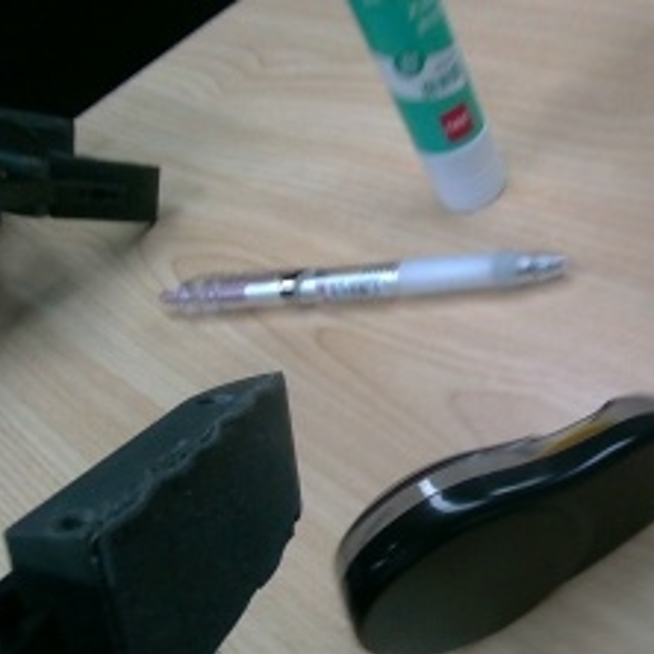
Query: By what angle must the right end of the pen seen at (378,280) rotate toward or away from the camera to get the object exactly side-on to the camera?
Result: turn it away from the camera by 32 degrees
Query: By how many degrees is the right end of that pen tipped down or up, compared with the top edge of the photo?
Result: up by 4 degrees
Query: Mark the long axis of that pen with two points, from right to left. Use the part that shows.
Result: (564,266) and (163,297)
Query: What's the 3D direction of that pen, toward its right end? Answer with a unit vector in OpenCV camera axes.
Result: x=0.83, y=-0.06, z=-0.56
